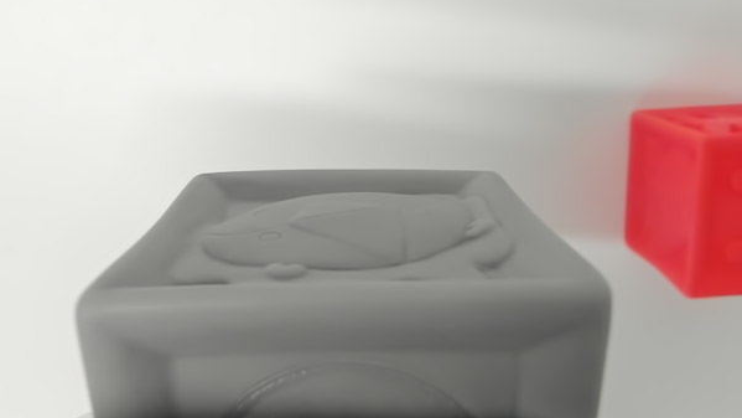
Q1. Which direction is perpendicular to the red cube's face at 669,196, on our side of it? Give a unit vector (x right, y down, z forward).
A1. (-1.00, 0.08, -0.04)

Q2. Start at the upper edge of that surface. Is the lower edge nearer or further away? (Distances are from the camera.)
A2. further away

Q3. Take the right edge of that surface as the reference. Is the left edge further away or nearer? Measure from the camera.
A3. further away

